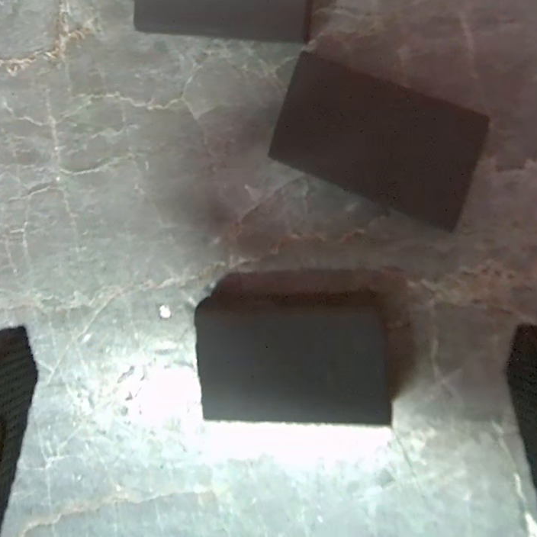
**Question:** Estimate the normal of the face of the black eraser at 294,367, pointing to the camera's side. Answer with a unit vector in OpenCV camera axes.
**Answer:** [-0.24, 0.29, -0.93]

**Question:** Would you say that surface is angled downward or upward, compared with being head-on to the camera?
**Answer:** downward

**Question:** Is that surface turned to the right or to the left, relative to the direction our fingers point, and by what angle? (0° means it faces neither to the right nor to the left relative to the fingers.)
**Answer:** to the left by 15°

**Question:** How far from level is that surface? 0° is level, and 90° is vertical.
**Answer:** 1°

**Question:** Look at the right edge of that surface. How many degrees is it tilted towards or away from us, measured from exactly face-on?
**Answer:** towards us by 12°

